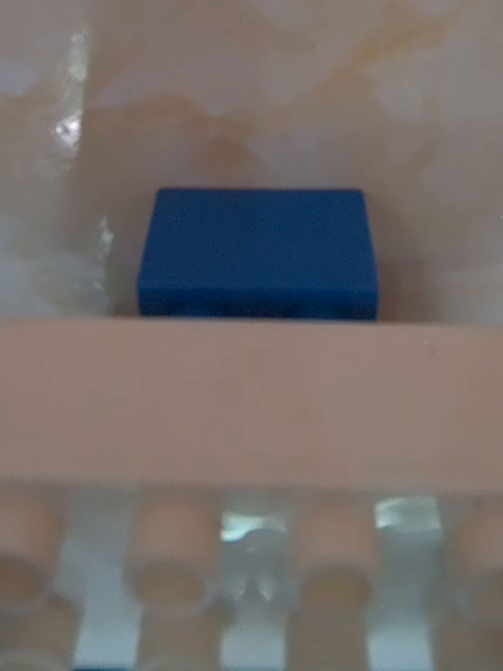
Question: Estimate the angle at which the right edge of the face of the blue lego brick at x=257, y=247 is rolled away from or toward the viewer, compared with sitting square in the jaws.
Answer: 0°

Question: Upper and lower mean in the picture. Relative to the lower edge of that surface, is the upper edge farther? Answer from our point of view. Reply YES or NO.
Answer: YES

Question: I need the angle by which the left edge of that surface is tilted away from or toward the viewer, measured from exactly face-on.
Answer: 1° toward

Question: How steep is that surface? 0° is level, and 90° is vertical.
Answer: 89°

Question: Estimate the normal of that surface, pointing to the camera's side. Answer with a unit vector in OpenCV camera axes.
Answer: x=0.01, y=-0.70, z=-0.71

